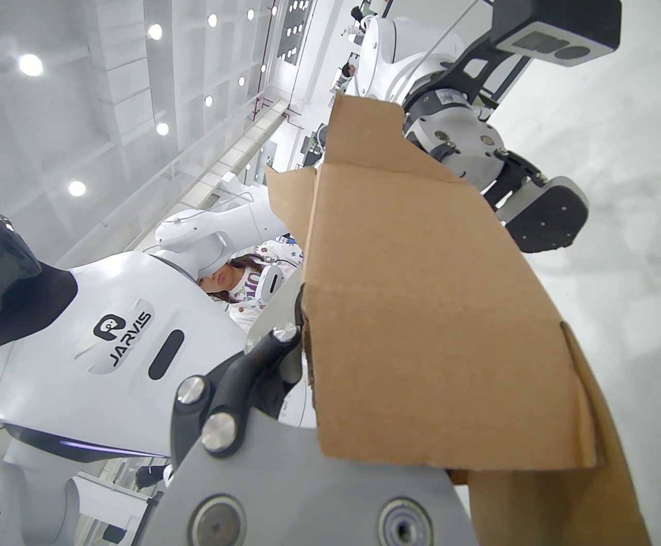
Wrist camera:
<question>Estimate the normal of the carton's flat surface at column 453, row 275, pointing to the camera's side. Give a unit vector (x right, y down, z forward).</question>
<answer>[0.07, -0.63, -0.77]</answer>
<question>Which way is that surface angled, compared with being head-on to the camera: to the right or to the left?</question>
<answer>right</answer>
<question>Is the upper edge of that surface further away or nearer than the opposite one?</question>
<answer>further away</answer>
